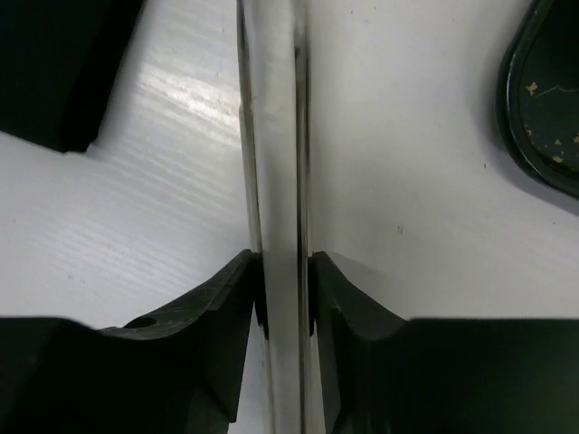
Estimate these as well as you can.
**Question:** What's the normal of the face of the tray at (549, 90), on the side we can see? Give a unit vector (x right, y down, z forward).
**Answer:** [0.05, 0.18, -0.98]

